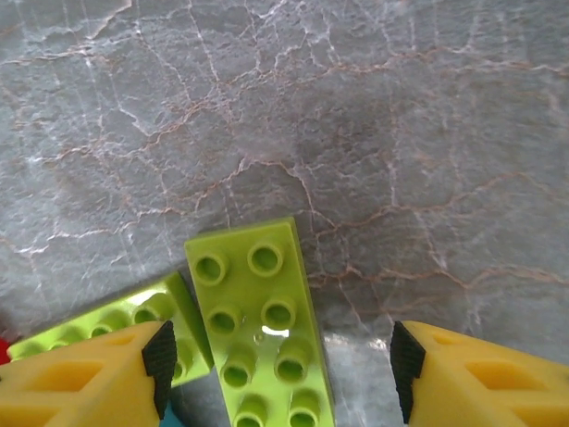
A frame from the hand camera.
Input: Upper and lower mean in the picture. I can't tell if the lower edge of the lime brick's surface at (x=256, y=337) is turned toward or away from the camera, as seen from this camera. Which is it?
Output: away
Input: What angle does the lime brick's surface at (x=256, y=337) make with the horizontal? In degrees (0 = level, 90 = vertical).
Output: 1 degree
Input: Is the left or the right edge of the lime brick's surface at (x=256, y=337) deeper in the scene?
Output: left
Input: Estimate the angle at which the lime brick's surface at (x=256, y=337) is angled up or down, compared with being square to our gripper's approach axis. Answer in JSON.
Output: {"direction": "up", "degrees": 17}
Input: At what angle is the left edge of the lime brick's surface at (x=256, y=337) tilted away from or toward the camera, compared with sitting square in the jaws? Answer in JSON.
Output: {"direction": "away", "degrees": 10}
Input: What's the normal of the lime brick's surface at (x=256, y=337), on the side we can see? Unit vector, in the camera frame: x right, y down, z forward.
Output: (-0.16, 0.19, -0.97)
